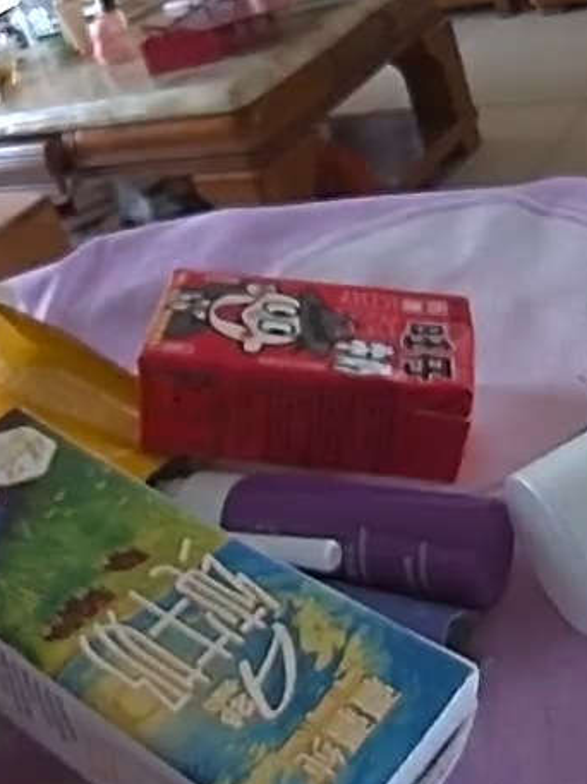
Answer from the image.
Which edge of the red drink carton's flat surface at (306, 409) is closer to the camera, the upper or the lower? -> the upper edge
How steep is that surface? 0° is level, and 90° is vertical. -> 79 degrees
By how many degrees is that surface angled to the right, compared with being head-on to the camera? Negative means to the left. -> -11
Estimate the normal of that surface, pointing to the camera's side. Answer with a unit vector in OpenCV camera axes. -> [-0.18, 0.41, -0.89]
